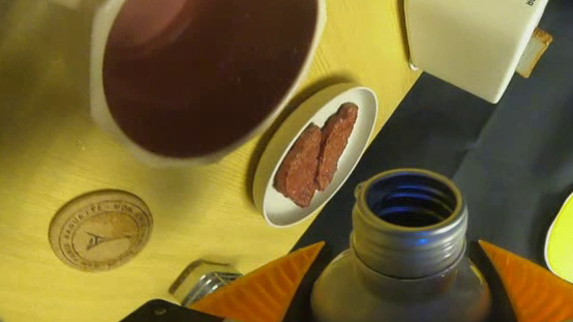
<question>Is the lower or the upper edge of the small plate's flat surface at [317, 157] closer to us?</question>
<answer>Upper.</answer>
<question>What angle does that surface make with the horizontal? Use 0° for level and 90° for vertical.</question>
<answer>1°.</answer>
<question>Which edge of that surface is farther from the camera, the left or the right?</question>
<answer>Right.</answer>
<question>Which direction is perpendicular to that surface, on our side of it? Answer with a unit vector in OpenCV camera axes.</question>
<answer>x=0.73, y=0.47, z=-0.50</answer>
